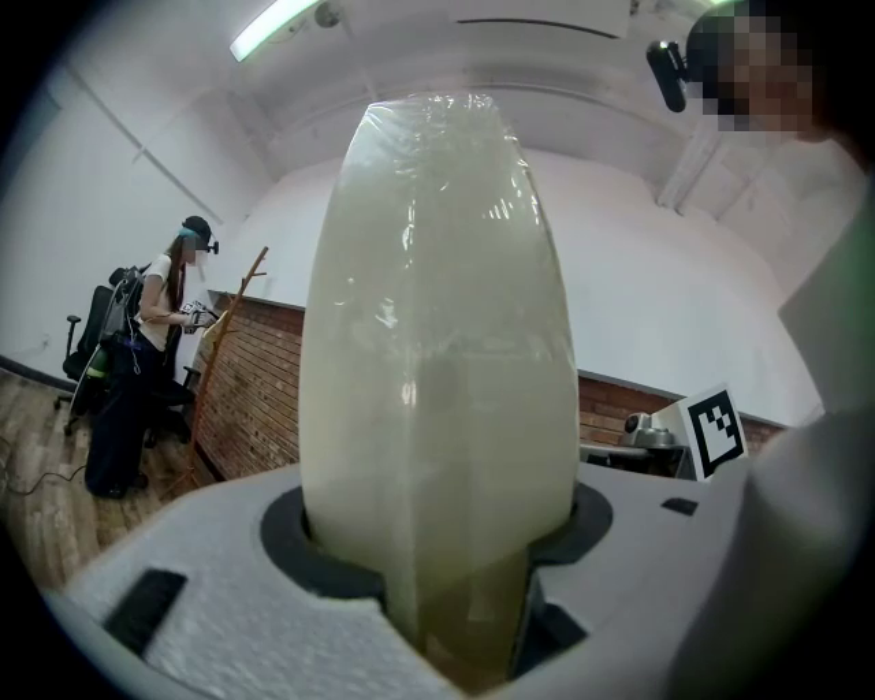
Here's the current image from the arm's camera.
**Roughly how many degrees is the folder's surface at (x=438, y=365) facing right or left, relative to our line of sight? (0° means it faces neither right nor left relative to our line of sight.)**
Right by 1°

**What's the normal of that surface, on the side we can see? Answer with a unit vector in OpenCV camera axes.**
[0.01, -0.15, -0.99]

